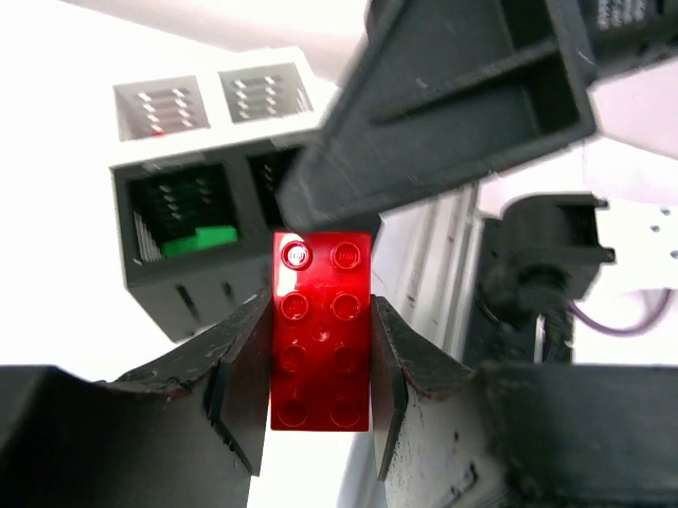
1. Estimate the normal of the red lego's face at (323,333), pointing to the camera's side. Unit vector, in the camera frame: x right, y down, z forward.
x=0.02, y=-0.10, z=-1.00
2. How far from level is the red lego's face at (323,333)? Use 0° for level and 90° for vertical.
23 degrees
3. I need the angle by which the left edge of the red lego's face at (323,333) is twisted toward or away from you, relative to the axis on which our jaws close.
1 degree toward
